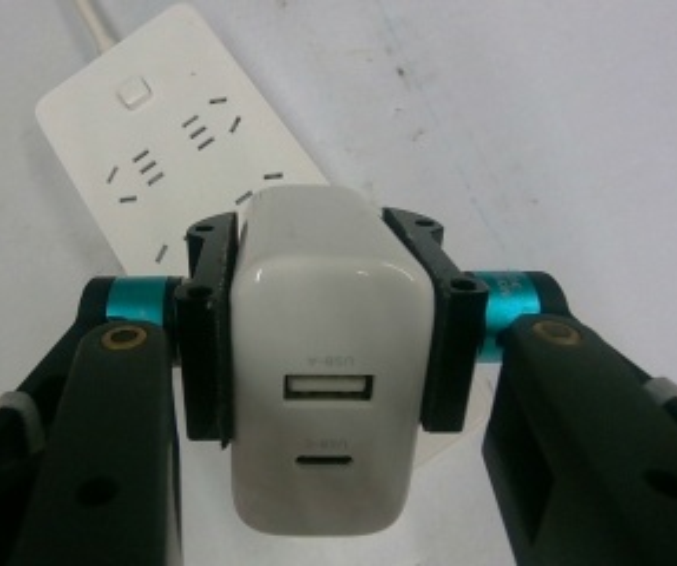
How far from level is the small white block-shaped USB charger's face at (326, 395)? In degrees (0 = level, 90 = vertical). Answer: 32°
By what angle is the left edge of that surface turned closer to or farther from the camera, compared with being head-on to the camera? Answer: Closer to the camera by 6°
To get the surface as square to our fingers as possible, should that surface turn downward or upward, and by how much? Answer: Turn it upward by 2°
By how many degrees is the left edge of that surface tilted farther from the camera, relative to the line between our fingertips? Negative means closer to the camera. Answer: 1
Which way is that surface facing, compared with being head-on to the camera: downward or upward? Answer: Downward
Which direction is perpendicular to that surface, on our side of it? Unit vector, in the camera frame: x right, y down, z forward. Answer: (0.11, 0.34, -0.93)
